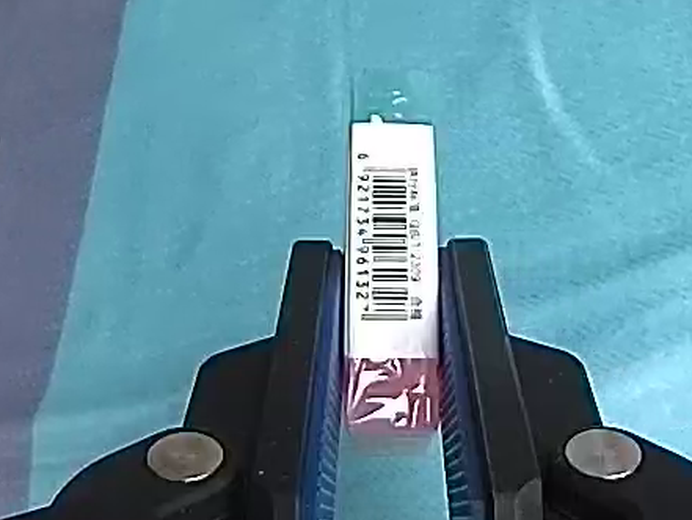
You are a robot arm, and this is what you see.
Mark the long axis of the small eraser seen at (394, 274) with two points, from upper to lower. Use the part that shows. (394, 115) and (394, 432)
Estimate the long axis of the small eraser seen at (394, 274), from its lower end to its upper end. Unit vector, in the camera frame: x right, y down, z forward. (0.02, -0.95, 0.31)
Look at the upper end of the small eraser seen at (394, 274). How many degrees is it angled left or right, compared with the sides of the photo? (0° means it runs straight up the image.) 0 degrees
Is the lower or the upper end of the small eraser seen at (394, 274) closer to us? Lower
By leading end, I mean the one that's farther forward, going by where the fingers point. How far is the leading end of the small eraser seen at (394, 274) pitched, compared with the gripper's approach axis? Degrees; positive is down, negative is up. -42
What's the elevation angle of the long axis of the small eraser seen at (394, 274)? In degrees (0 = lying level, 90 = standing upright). 9 degrees
